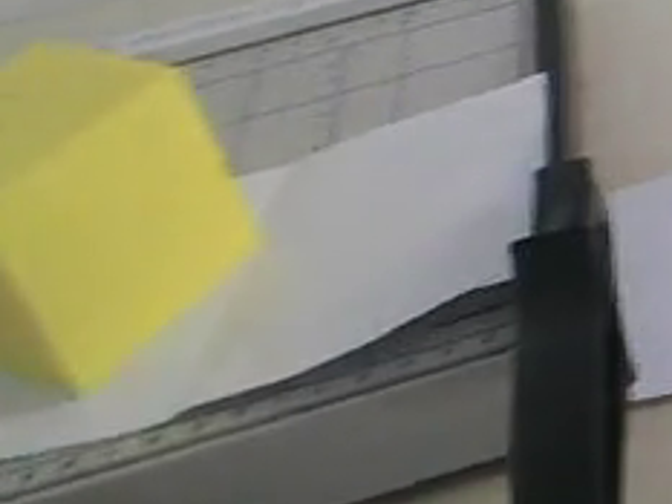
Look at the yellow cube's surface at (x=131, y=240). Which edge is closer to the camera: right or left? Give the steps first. Normal (right, down, forward): x=0.65, y=0.21, z=-0.73
Result: the left edge
